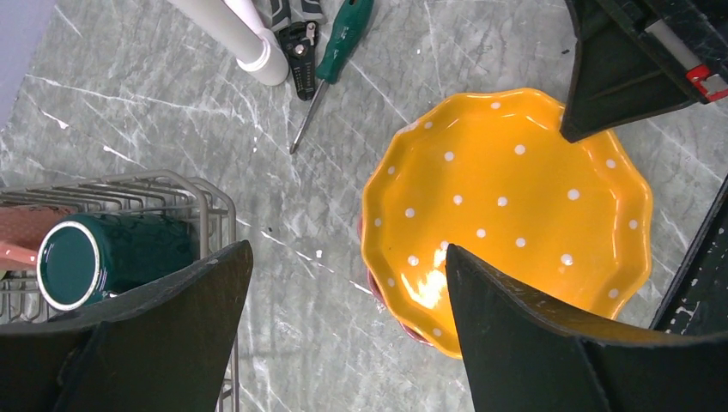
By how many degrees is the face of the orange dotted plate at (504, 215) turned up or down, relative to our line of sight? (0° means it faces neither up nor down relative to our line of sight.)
0 degrees.

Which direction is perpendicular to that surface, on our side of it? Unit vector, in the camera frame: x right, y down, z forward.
(-0.28, -0.02, -0.96)

